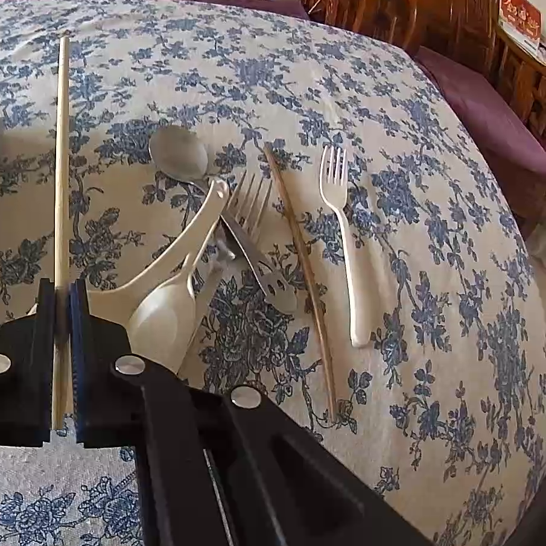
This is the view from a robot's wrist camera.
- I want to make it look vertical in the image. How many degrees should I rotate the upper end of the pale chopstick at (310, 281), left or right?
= Turn it 14 deg right
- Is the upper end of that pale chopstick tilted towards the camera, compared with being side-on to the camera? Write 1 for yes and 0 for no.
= 0
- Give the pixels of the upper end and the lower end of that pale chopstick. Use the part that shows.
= (264, 144) and (333, 422)
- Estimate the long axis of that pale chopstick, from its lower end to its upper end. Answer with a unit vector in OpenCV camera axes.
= (-0.20, -0.83, 0.51)
